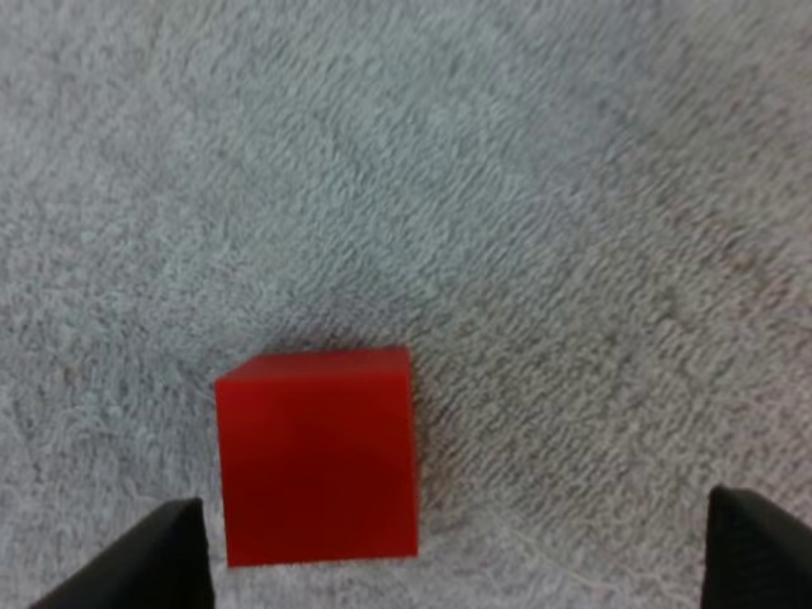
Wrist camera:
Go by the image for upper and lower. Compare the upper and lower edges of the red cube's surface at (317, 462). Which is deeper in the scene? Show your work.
Normal (right, down, forward): [0.04, 0.08, -1.00]
Result: Lower
